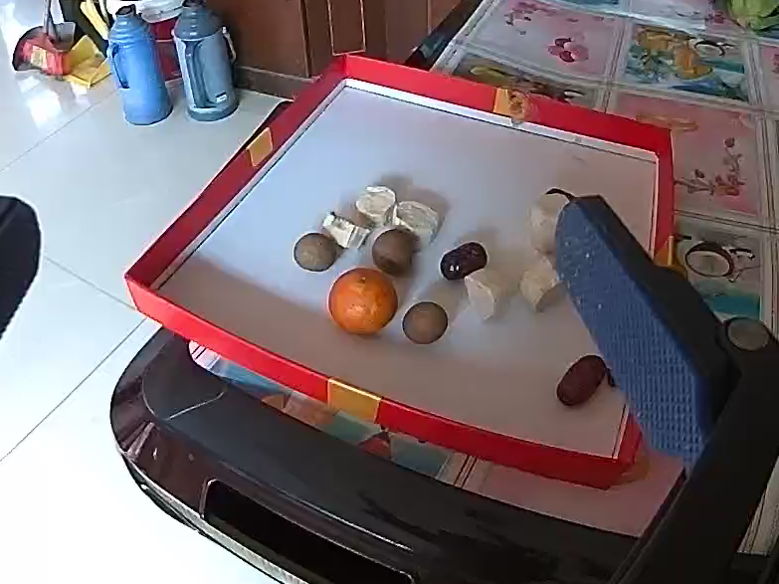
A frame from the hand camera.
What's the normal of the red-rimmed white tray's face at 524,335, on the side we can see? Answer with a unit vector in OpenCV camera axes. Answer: x=0.04, y=-0.62, z=-0.78
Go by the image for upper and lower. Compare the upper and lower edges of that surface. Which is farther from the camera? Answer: Upper.
